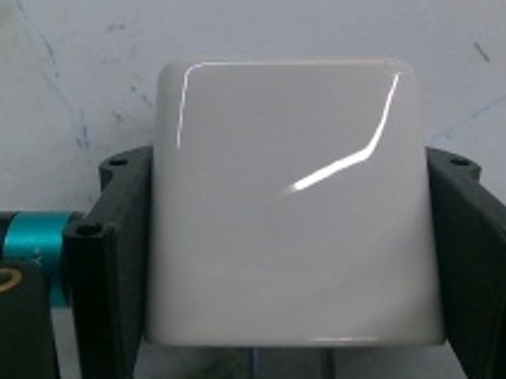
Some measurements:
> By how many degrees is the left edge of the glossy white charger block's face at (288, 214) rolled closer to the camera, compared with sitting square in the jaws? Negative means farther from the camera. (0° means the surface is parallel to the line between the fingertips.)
1
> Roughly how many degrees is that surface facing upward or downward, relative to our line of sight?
Upward by 11 degrees.
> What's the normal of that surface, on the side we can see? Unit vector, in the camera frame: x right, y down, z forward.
[0.04, -0.23, -0.97]
